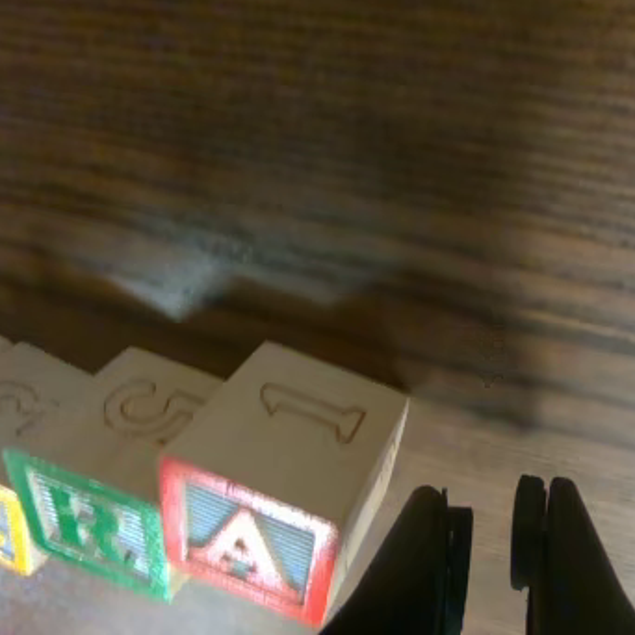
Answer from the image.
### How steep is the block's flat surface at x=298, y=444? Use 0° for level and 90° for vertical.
87 degrees

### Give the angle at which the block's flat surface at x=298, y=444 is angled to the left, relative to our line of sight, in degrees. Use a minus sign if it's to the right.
-3

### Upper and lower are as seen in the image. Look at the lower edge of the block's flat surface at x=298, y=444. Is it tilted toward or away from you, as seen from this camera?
toward me

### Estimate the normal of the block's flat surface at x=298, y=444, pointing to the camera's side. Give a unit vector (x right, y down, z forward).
(0.08, -0.75, -0.65)

